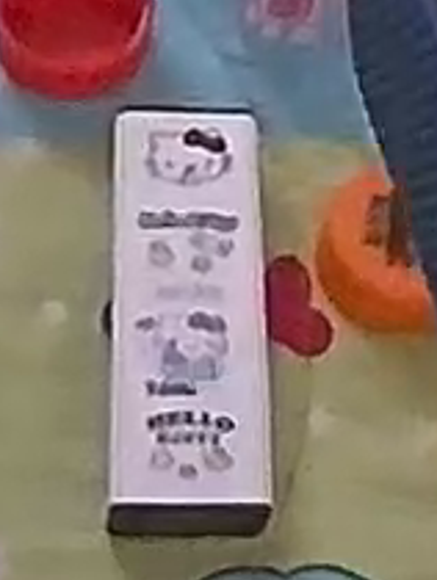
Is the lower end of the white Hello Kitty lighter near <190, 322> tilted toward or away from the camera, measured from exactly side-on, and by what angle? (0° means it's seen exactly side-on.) Toward the camera by 28 degrees
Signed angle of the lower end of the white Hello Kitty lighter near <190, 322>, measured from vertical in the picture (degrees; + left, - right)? -1
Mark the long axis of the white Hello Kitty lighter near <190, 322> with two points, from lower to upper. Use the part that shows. <192, 534> and <186, 108>
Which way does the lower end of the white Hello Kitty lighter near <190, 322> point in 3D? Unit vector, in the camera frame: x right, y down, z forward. (0.03, 0.88, -0.47)
